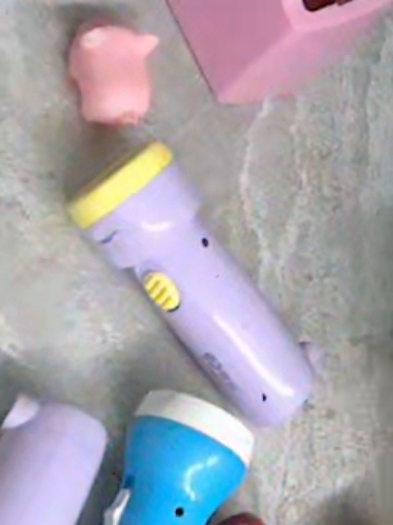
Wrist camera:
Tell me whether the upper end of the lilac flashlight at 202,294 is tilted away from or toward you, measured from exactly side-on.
toward me
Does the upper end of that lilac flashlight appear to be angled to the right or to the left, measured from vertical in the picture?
to the left
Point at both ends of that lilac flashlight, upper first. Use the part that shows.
106,173 and 297,413
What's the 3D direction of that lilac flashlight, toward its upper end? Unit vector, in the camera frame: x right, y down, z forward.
[-0.62, -0.76, -0.20]
